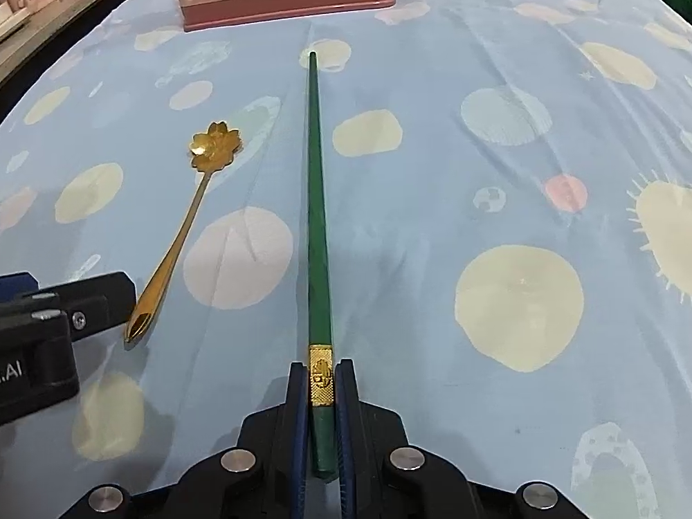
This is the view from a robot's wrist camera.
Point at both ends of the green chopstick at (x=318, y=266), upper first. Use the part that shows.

(x=311, y=52) and (x=325, y=481)

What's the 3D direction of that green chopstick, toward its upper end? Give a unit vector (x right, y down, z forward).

[-0.06, -0.78, 0.62]

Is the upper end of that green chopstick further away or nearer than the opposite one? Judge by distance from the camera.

Further away.

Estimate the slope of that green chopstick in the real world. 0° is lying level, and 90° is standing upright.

2°.

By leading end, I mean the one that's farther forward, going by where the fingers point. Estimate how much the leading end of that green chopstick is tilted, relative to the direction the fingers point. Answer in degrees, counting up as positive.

38

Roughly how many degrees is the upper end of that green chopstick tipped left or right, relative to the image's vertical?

2° left.

